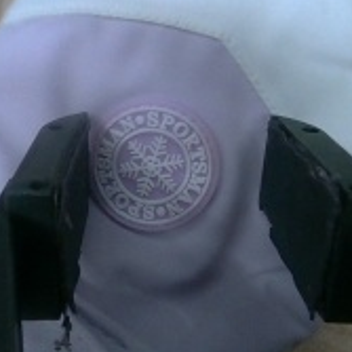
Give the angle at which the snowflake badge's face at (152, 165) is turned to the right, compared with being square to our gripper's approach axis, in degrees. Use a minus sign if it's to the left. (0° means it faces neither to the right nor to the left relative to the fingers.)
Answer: 1
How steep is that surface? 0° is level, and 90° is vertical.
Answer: 20°
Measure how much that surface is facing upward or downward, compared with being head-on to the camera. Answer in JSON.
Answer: {"direction": "up", "degrees": 1}
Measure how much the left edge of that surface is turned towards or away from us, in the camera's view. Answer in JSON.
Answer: {"direction": "towards", "degrees": 4}
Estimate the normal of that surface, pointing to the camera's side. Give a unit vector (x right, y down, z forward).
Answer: [0.13, 0.00, -0.99]
